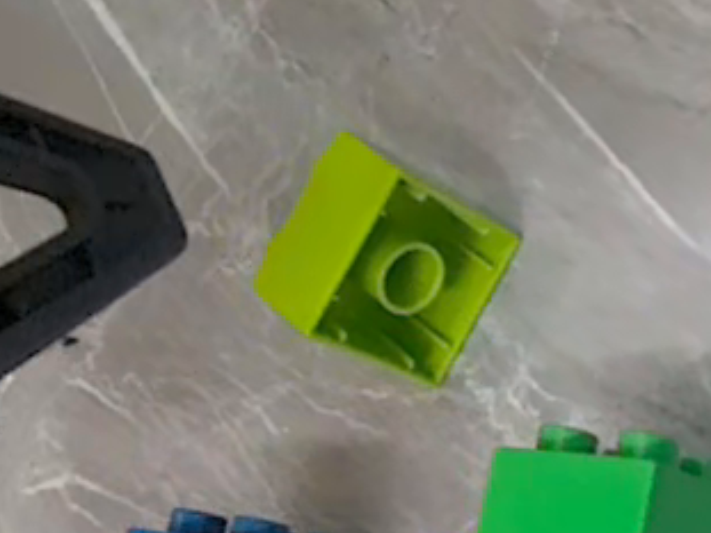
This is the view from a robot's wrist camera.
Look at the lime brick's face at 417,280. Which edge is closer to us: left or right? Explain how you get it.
Normal (right, down, forward): [0.41, 0.47, -0.78]
Result: The left edge.
